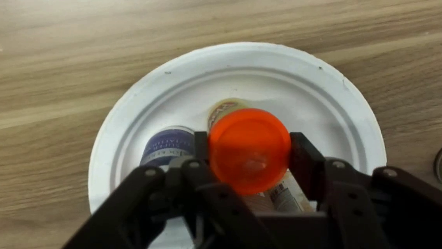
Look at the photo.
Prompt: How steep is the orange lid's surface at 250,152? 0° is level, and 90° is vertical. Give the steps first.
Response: Normal (right, down, forward): [0.14, 0.23, -0.96]
Up: [0.09, 0.35, -0.93]
Result: 8°

